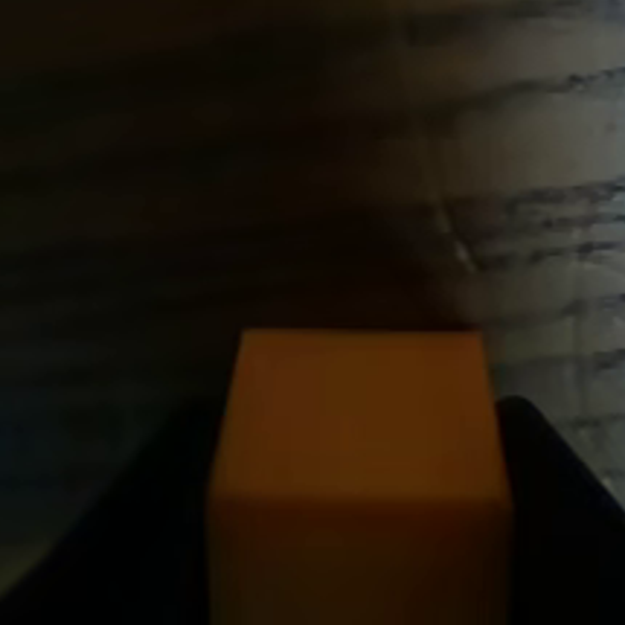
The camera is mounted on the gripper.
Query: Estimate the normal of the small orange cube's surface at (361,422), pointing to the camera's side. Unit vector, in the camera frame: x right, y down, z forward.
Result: [-0.01, -0.83, -0.56]
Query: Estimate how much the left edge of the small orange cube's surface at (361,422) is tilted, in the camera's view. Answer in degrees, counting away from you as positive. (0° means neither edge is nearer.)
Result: -2
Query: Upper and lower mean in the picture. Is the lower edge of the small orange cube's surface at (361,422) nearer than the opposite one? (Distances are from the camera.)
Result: Yes
